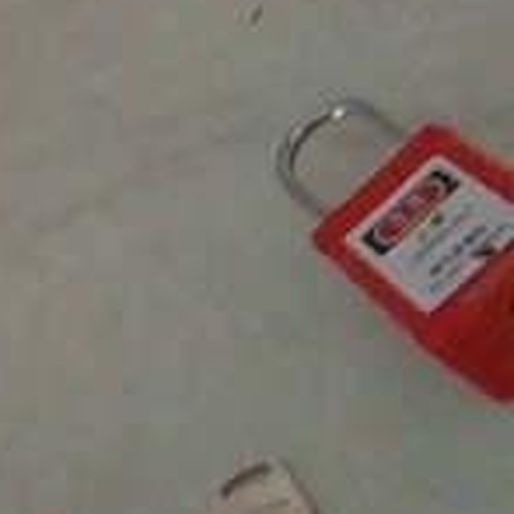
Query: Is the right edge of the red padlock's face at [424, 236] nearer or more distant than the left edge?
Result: nearer
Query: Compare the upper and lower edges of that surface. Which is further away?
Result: upper
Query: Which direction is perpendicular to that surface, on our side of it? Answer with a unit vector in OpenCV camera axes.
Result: (-0.63, -0.50, -0.60)
